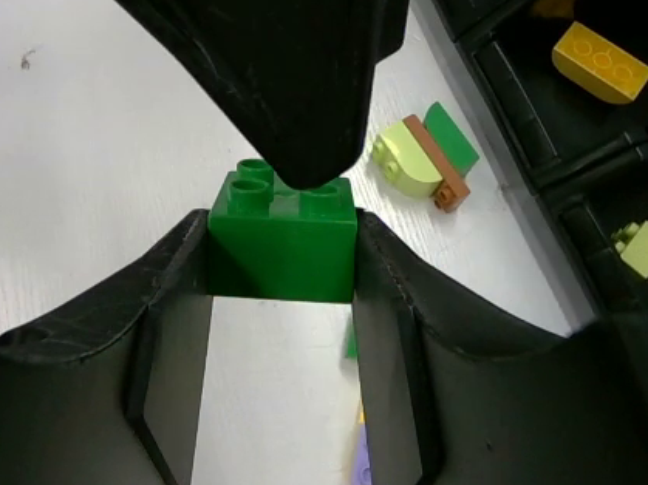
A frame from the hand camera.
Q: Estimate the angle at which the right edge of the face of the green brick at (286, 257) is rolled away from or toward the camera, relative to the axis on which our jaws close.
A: 2 degrees toward
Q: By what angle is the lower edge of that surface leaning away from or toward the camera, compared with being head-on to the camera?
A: 26 degrees away
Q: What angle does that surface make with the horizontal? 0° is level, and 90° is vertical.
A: 40 degrees
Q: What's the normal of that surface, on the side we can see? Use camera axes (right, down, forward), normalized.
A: x=0.01, y=0.42, z=-0.91
